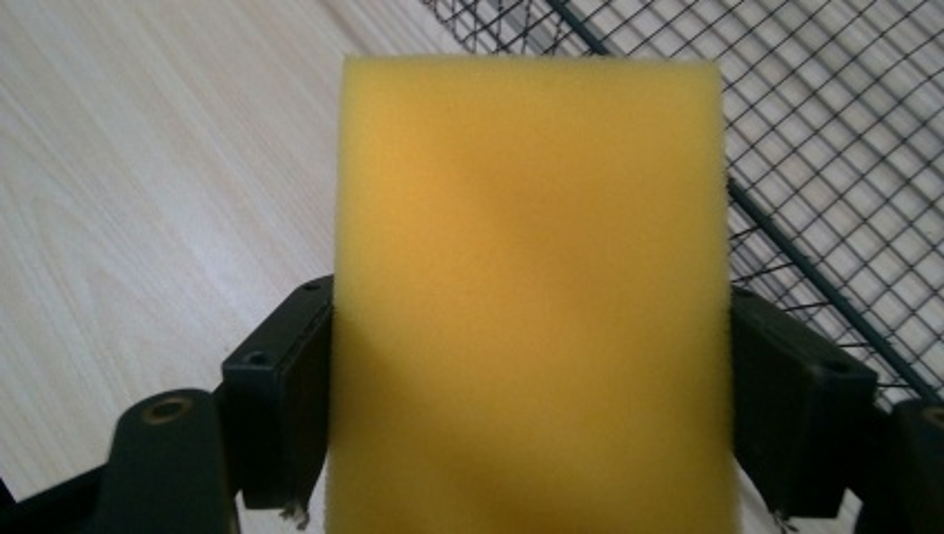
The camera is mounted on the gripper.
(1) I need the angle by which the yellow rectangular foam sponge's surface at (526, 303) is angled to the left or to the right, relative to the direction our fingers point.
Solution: Right by 1°
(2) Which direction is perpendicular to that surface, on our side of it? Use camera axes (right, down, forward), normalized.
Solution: [0.02, -0.08, -1.00]
